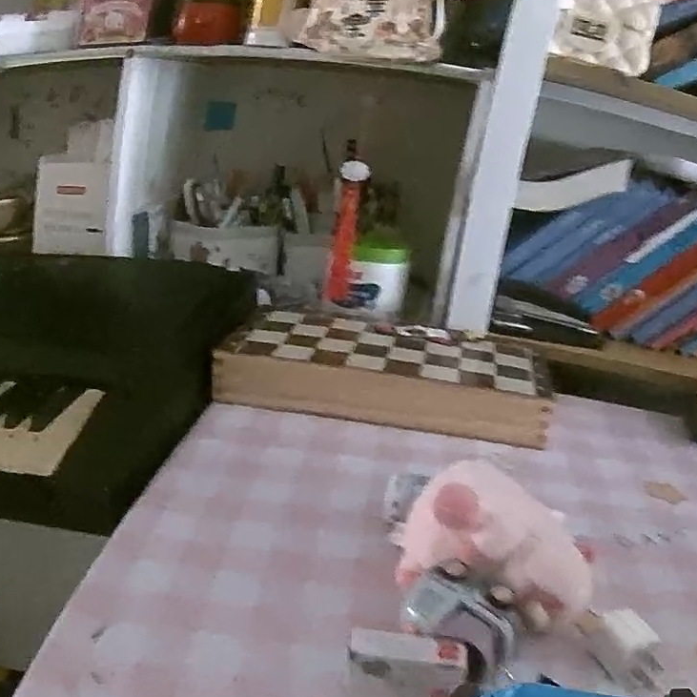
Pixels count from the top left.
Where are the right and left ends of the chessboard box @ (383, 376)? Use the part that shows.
(553, 404) and (214, 353)

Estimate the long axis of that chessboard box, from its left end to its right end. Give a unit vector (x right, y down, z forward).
(0.98, 0.15, -0.15)

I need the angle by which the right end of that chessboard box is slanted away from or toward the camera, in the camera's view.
6 deg toward

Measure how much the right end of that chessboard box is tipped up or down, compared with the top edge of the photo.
9 deg down

